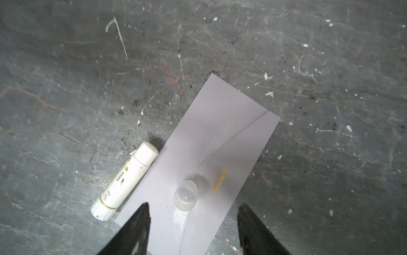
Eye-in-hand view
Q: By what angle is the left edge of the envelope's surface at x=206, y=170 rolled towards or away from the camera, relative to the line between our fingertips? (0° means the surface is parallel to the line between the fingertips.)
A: 1° away.
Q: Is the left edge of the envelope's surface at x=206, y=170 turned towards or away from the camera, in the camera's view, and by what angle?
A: 4° towards.
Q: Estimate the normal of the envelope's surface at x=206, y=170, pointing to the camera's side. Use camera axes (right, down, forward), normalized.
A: x=0.05, y=-0.16, z=-0.99
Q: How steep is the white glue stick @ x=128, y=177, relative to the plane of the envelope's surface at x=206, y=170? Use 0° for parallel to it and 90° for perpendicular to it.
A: 0°.
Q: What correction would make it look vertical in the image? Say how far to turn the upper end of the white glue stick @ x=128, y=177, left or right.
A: Turn it 37° left.
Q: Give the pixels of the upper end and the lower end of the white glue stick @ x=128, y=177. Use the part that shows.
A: x=152, y=145 and x=96, y=218
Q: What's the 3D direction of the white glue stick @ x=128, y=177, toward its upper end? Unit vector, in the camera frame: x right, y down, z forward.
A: x=0.60, y=-0.78, z=0.16
